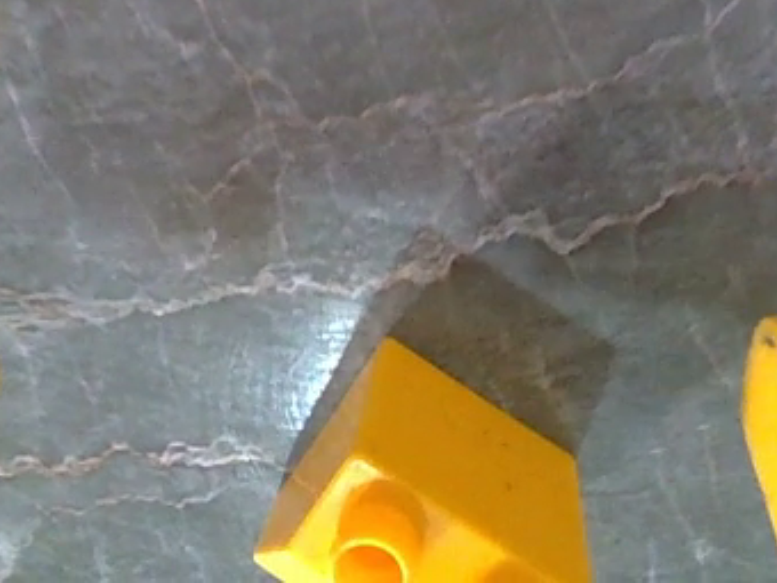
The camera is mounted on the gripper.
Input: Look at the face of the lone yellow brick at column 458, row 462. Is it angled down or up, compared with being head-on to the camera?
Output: Up
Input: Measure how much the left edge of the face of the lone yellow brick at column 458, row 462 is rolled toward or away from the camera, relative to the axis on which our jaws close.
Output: Toward by 28 degrees
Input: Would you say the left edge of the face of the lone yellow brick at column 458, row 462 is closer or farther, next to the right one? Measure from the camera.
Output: Closer
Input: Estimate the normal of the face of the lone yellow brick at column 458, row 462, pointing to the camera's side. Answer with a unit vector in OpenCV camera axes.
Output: [0.47, -0.72, -0.51]
